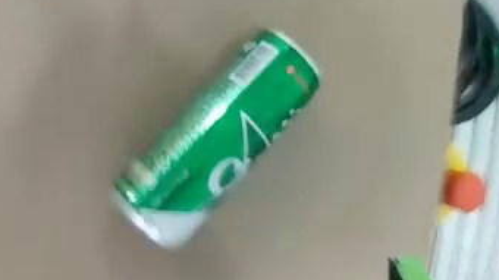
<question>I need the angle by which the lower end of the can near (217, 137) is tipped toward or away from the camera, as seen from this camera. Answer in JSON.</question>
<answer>{"direction": "toward", "degrees": 7}</answer>
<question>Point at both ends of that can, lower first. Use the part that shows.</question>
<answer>(134, 226) and (300, 48)</answer>
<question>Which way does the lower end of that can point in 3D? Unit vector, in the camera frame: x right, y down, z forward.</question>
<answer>(-0.67, 0.73, -0.16)</answer>
